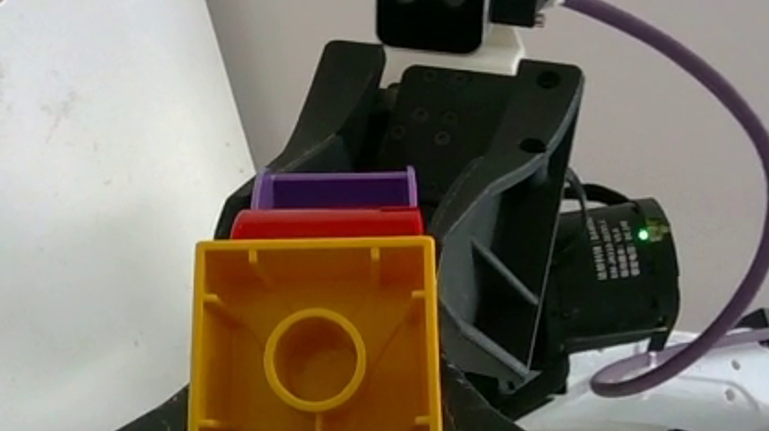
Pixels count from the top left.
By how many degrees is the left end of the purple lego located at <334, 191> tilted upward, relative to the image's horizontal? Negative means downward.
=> -1
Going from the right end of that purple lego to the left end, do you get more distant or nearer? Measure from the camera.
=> more distant
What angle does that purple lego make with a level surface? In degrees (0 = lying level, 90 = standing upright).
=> 78 degrees
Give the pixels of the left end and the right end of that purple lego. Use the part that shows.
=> <251, 192> and <415, 189>
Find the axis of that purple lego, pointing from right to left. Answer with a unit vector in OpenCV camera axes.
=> [-0.99, 0.01, 0.13]
